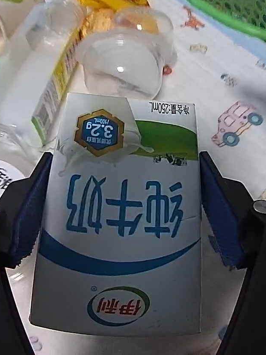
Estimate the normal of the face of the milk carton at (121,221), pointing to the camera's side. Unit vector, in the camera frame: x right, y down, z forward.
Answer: [0.08, -0.35, -0.93]
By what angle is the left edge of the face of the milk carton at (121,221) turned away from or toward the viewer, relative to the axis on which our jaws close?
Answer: toward the viewer by 2 degrees
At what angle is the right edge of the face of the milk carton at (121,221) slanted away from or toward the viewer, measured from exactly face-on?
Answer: away from the viewer by 3 degrees
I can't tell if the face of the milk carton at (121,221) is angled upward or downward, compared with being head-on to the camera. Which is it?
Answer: upward
